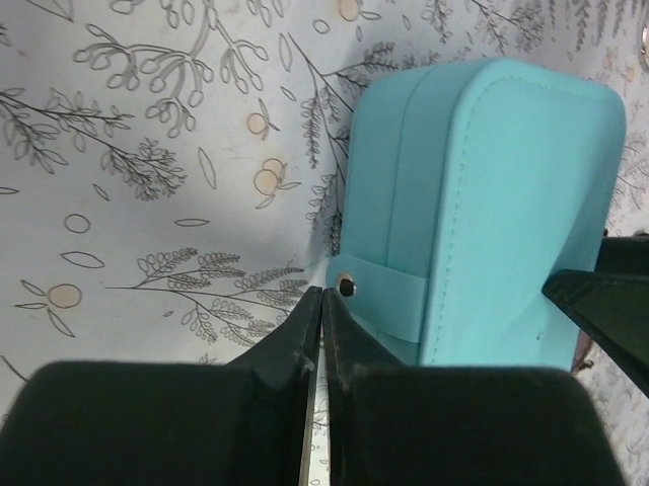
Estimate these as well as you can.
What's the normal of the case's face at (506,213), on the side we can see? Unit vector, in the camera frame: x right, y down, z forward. x=0.52, y=0.23, z=-0.82
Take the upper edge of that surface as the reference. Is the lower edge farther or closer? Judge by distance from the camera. Farther.
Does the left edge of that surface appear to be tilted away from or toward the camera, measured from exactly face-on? Toward.
